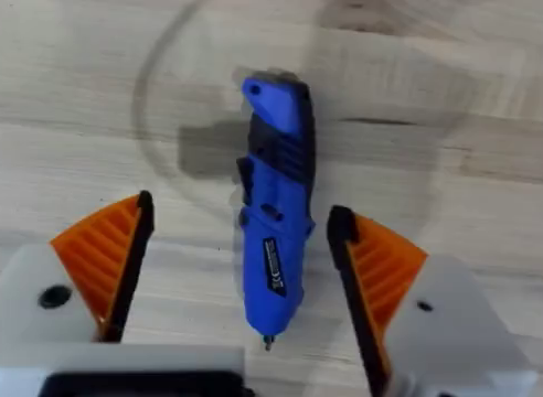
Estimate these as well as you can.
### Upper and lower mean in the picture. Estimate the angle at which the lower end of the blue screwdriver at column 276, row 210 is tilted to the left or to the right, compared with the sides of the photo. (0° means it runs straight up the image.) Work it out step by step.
Ends: lower column 268, row 350; upper column 283, row 75
Result: 3 deg left

